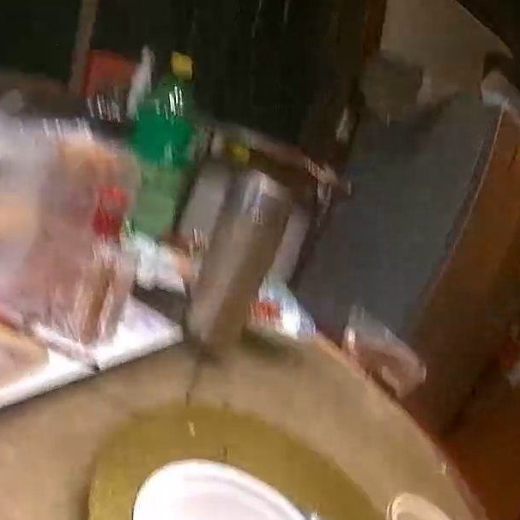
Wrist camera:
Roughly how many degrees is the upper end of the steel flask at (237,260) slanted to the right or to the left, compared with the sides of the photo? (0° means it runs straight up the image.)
20° to the right

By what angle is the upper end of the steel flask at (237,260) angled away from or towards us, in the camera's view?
13° towards us

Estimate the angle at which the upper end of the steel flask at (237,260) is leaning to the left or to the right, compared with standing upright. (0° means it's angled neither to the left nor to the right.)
2° to the left

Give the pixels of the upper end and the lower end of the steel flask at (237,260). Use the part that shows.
(266,175) and (204,346)

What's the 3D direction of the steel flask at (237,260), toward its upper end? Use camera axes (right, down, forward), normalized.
(0.41, -0.89, -0.20)

